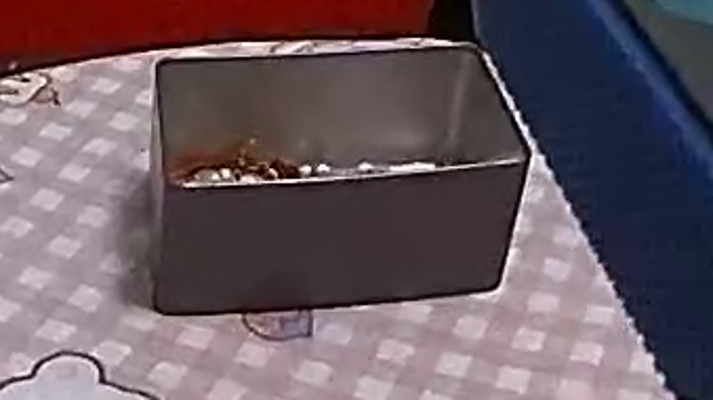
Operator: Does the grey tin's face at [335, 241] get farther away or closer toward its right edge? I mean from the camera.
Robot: Farther away.
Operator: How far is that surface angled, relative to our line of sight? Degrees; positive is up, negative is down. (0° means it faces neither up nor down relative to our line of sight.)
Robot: -40
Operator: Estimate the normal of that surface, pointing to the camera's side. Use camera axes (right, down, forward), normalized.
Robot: x=0.19, y=0.60, z=-0.78
